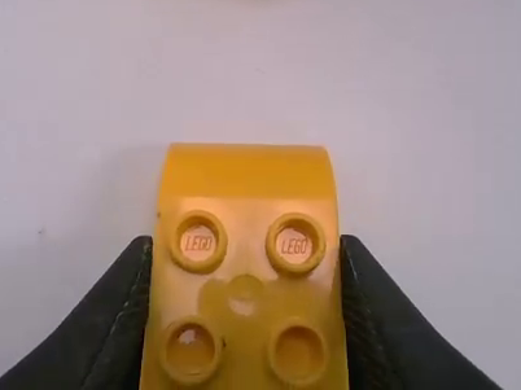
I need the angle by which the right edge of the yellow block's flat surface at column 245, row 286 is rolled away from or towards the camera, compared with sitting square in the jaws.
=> 0 deg
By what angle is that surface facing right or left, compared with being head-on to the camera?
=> 1 deg right
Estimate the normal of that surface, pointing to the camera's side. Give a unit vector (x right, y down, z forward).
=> [0.04, -0.22, -0.98]
